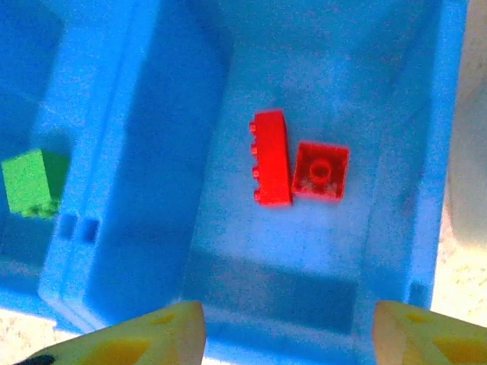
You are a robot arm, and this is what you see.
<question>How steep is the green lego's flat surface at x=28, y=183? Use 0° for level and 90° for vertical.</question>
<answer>1 degree</answer>
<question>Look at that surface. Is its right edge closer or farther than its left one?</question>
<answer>Closer</answer>
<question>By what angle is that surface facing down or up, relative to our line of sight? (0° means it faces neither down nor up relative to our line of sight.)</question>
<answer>Up by 10 degrees</answer>
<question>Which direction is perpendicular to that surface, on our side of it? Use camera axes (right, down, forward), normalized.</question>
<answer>(-0.19, -0.14, -0.97)</answer>
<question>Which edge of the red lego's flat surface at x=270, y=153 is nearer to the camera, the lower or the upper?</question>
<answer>Lower</answer>
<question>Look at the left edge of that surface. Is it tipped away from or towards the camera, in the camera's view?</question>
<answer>Away</answer>
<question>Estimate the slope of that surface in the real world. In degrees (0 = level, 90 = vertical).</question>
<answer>5 degrees</answer>
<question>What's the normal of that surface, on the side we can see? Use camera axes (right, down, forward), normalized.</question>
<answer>(-0.26, -0.12, -0.96)</answer>
